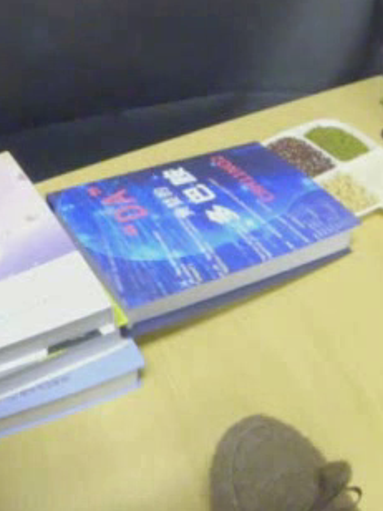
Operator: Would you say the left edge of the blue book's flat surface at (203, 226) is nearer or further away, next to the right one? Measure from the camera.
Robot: Nearer.
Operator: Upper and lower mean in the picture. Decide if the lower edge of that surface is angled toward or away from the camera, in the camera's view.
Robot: Toward.
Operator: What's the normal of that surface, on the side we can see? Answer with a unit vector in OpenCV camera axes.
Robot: [0.14, -0.75, -0.65]
